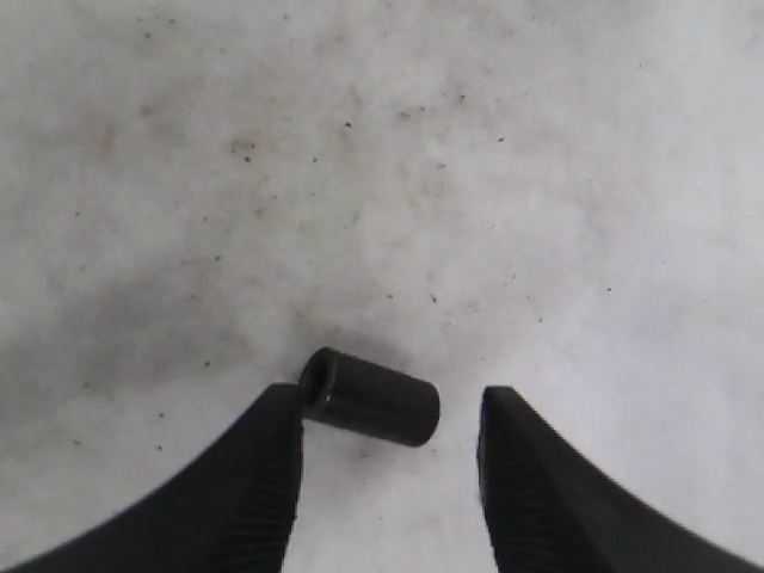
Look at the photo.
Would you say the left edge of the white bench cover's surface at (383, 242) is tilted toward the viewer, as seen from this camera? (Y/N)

Y

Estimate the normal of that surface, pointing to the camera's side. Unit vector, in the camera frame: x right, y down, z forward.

(0.50, 0.04, -0.86)

